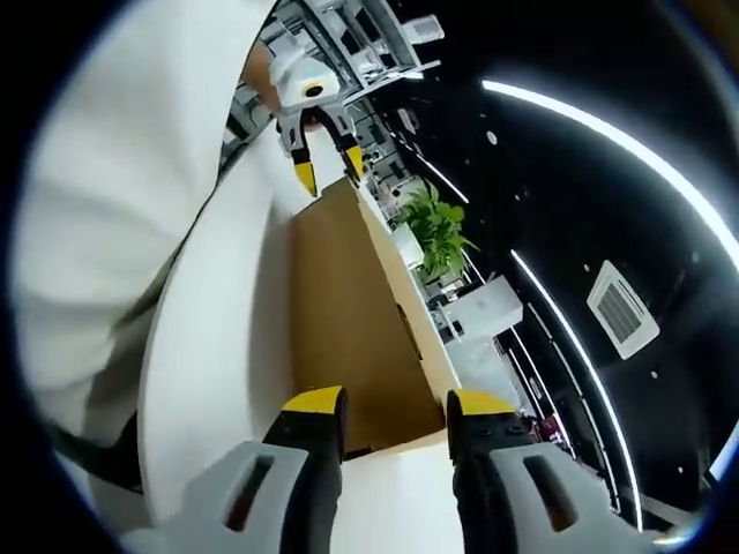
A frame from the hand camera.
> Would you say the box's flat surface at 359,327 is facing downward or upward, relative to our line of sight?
up
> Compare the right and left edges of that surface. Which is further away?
left
